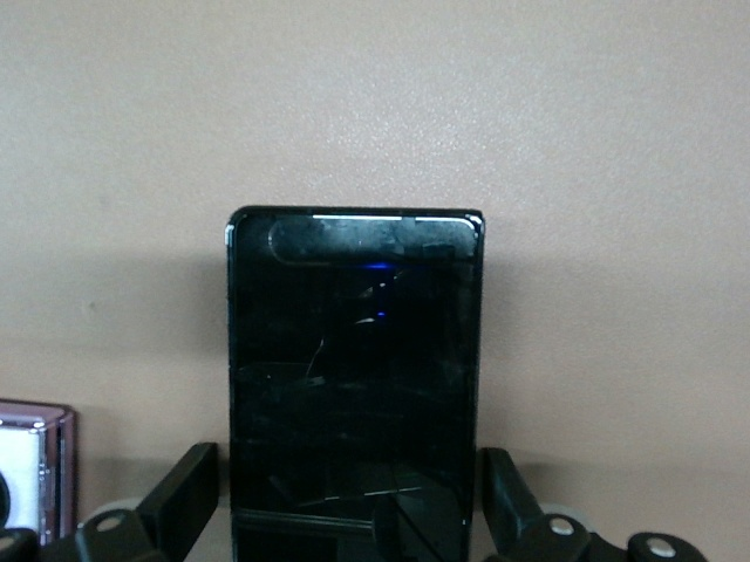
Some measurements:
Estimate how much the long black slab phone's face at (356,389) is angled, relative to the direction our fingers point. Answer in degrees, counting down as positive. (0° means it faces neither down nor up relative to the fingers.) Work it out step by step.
Normal (right, down, forward): (-0.03, 0.09, -1.00)
Fingers: (0.01, -0.08, 1.00)
Result: 1
